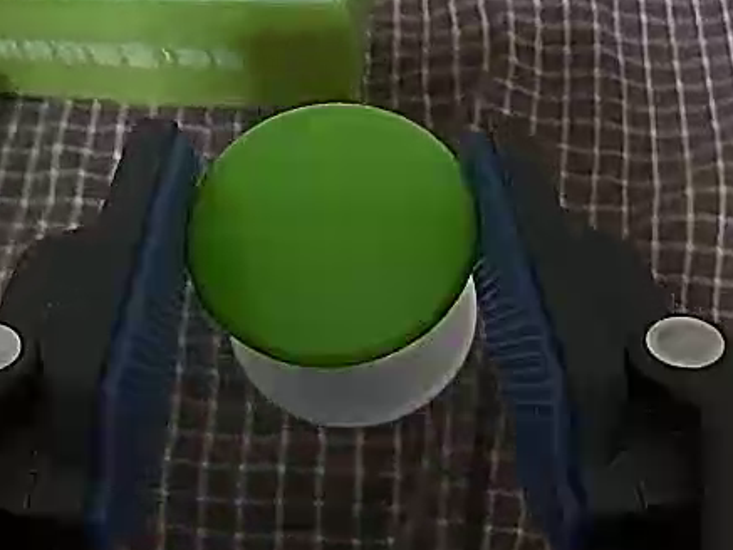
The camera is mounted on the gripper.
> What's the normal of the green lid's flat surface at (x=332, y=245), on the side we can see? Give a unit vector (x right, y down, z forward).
x=-0.06, y=-0.32, z=-0.95
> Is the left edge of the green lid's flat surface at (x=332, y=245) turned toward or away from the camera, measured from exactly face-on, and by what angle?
away from the camera by 5°
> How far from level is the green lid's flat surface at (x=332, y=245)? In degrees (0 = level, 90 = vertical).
9°
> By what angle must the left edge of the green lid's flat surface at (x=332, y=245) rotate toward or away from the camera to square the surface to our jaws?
turn it toward the camera by 6°
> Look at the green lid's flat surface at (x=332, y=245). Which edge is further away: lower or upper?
the upper edge
